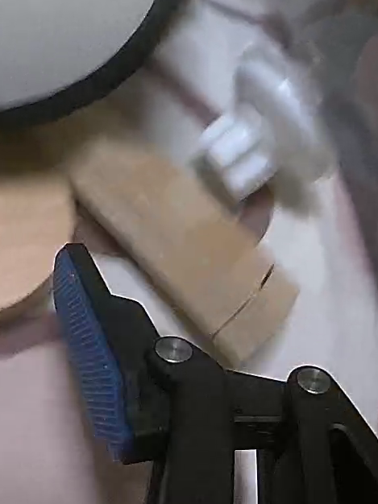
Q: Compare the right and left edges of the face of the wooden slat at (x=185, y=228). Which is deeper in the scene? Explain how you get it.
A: Normal (right, down, forward): (0.34, -0.51, -0.79)
Result: the right edge
